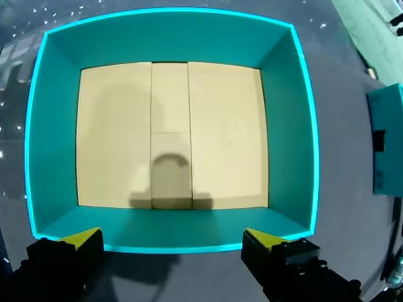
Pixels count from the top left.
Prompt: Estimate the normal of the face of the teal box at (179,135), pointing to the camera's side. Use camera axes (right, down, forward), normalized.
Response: x=0.14, y=-0.04, z=-0.99

